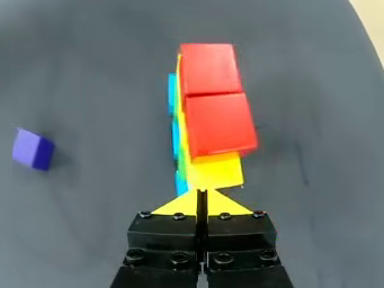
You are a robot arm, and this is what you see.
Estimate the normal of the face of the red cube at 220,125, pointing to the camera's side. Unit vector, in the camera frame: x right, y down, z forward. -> [0.10, -0.12, -0.99]
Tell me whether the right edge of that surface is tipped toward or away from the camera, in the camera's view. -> Away from the camera
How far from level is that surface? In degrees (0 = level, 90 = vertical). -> 6 degrees
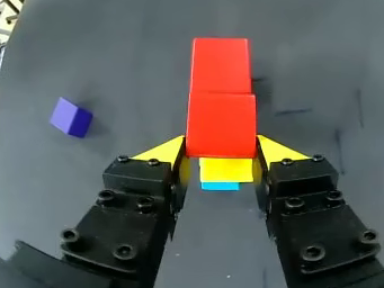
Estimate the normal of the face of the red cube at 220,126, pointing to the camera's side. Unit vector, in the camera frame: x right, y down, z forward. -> [-0.14, 0.06, -0.99]
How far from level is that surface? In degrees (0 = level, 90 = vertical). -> 8 degrees
